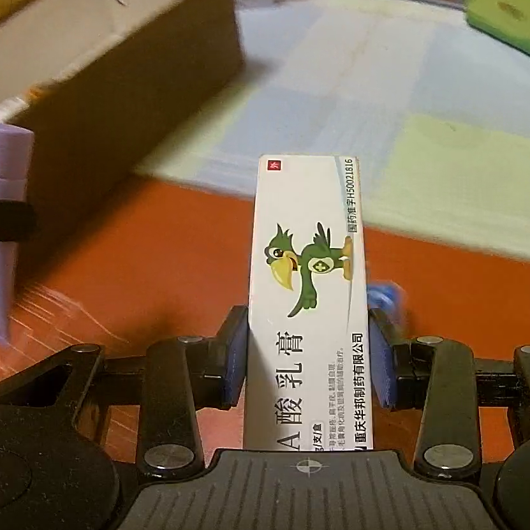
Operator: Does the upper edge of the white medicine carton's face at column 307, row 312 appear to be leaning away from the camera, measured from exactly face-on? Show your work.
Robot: Normal (right, down, forward): [-0.10, -0.42, -0.90]
Result: Yes
